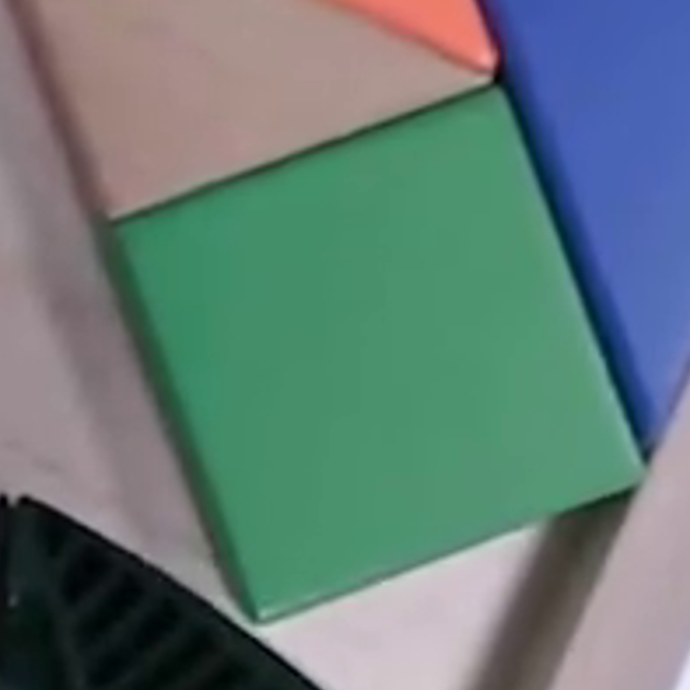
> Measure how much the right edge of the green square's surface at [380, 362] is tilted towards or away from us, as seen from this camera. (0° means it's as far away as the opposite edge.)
away from us by 12°
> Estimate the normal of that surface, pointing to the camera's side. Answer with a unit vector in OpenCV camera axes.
[0.18, -0.06, -0.98]
